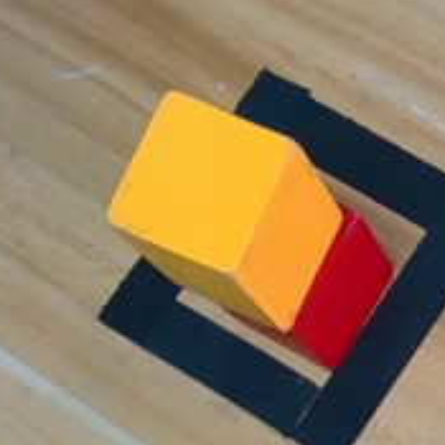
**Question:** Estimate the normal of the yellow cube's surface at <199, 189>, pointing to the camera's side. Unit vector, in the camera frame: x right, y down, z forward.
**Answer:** x=-0.40, y=-0.42, z=-0.82

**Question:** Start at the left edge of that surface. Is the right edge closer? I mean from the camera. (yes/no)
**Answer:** yes

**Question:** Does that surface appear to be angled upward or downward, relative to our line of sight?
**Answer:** up

